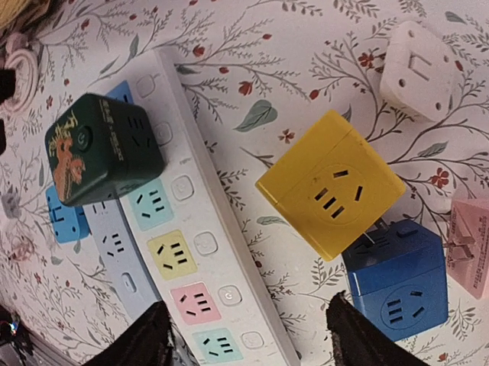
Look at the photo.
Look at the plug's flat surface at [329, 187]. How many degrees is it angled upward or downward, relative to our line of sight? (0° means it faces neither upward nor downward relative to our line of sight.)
Down by 4 deg

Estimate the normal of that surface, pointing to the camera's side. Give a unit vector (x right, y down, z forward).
[-0.24, 0.05, -0.97]

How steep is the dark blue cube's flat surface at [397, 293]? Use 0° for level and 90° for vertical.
1 deg

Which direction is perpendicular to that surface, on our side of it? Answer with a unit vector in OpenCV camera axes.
[-0.23, 0.04, -0.97]

